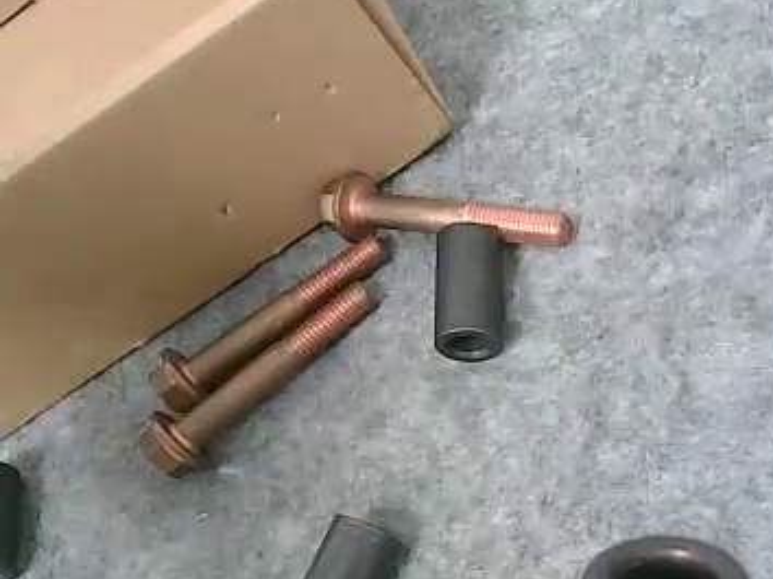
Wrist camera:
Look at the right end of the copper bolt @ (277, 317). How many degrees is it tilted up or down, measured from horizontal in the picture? up by 36°
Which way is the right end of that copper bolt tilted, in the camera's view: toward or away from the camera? toward the camera
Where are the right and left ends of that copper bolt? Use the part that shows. (385, 238) and (163, 401)
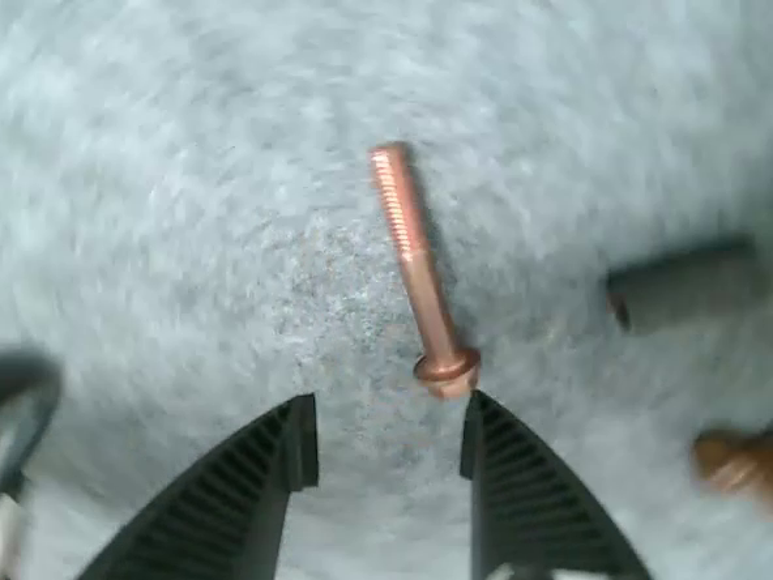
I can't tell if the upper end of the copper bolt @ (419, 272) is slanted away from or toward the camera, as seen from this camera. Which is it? toward the camera
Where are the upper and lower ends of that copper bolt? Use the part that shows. (382, 145) and (455, 397)
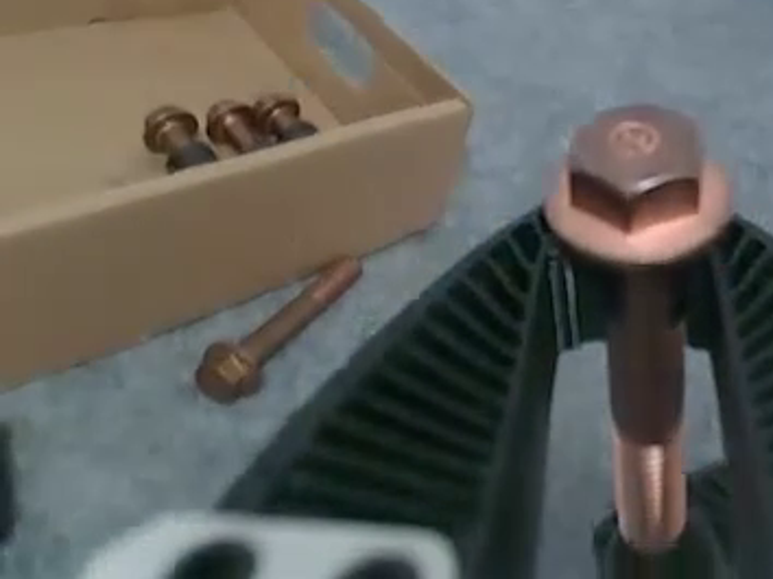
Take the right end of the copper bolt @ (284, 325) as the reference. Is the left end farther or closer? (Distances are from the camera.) closer
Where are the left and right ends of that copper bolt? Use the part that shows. (203, 394) and (359, 261)
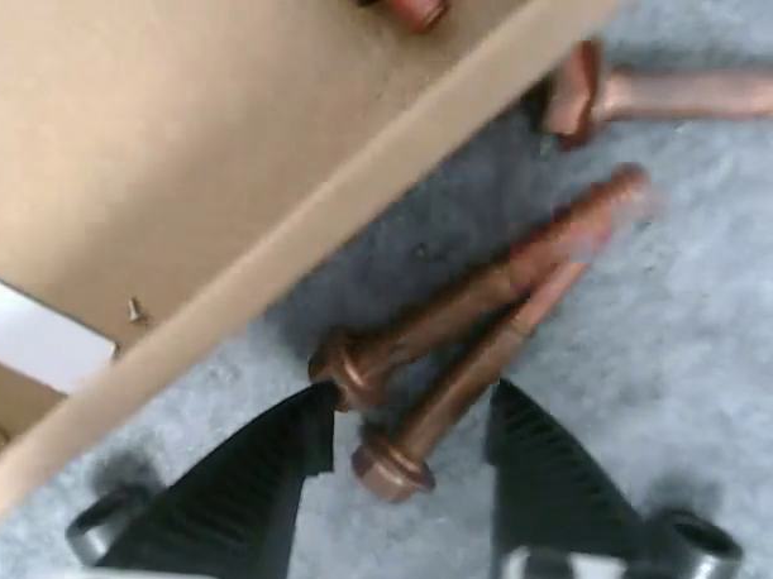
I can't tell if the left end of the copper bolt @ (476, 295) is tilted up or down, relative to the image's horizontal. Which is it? down
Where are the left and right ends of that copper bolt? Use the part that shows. (321, 396) and (652, 181)
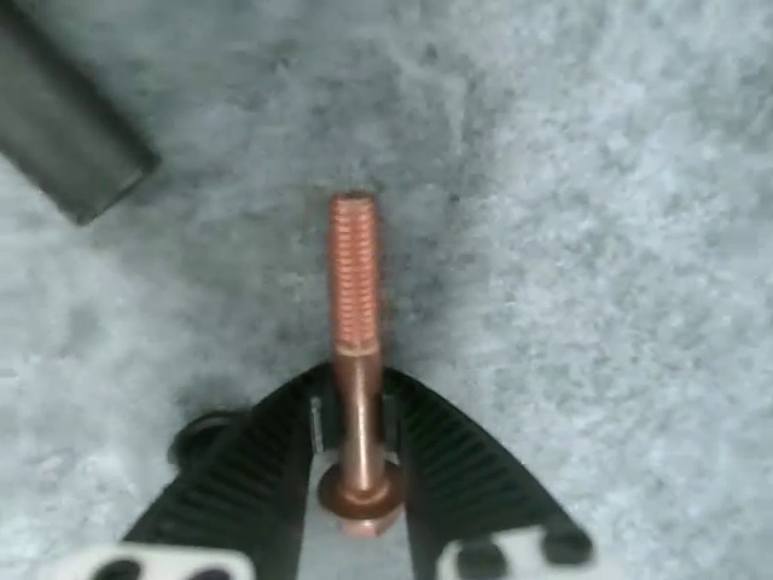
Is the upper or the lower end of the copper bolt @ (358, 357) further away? the lower end
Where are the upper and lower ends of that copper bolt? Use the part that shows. (352, 192) and (364, 536)
